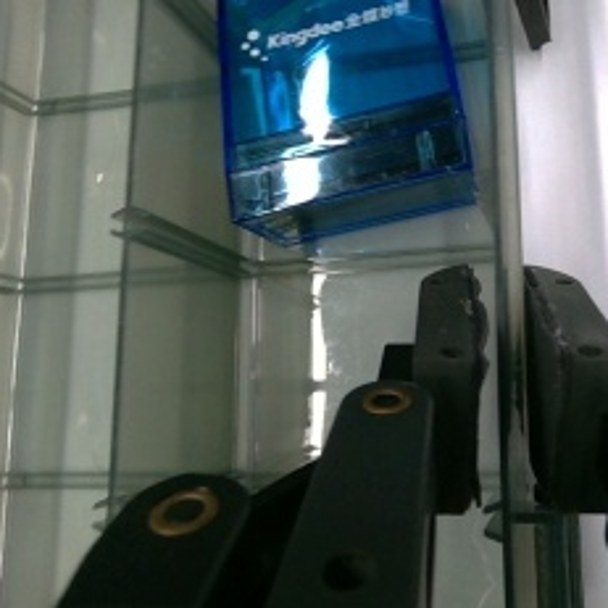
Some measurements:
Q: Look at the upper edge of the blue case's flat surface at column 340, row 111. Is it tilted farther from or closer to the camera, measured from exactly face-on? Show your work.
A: Normal (right, down, forward): x=-0.41, y=-0.12, z=-0.91
Result: Farther from the camera.
